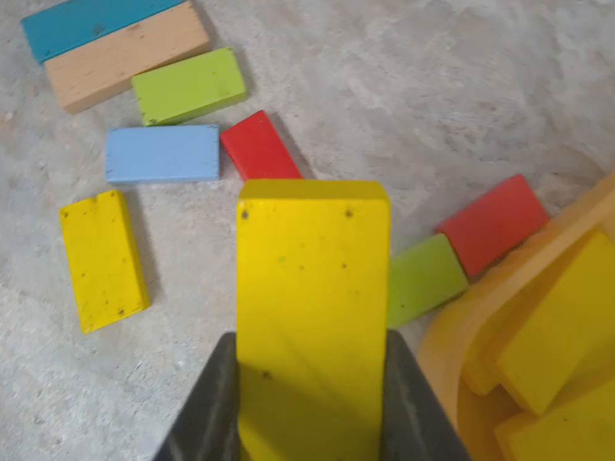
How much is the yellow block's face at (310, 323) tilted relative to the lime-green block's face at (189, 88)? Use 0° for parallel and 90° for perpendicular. 23 degrees.
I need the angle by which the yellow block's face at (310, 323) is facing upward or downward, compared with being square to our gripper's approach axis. Upward by 22 degrees.
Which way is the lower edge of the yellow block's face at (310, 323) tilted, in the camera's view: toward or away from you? Away from me.
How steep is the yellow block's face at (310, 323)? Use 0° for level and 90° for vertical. 24 degrees.
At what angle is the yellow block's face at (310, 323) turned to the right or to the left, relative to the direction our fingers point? 0 degrees.
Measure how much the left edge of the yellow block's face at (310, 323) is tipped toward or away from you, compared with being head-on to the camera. 0 degrees.
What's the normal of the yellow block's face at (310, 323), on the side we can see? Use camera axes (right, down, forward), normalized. x=-0.01, y=0.33, z=-0.94
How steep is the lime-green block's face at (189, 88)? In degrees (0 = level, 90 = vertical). 2 degrees.
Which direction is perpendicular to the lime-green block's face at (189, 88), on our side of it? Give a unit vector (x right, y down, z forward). x=0.12, y=-0.04, z=-0.99
